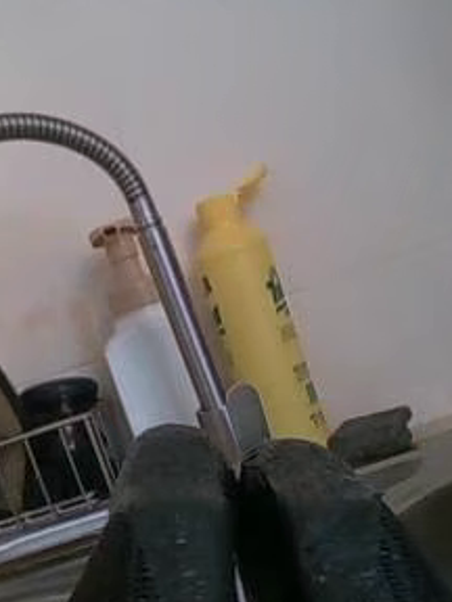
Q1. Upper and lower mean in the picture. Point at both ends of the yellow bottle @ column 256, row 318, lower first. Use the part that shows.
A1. column 304, row 448 and column 206, row 186

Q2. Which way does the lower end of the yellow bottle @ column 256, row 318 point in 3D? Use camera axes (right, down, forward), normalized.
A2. x=0.35, y=0.93, z=-0.11

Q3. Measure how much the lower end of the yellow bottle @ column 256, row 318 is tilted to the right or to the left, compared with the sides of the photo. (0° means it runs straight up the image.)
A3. 21 degrees to the right

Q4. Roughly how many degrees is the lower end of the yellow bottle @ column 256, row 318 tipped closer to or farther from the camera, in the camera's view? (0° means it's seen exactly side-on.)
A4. 5 degrees closer to the camera

